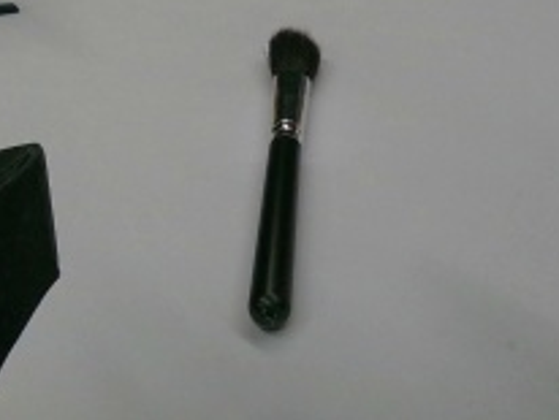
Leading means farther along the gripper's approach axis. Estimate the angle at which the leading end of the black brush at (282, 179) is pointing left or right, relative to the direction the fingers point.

5° right

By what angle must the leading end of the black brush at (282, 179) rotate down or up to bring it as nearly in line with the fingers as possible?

Turn it 20° down

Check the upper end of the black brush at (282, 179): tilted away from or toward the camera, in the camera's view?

Away from the camera

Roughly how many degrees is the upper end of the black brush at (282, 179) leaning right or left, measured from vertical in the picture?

6° right

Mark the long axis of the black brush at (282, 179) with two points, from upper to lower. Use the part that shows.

(298, 31) and (266, 331)

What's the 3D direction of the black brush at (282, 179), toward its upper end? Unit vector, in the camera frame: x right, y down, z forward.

[0.08, -0.70, 0.71]

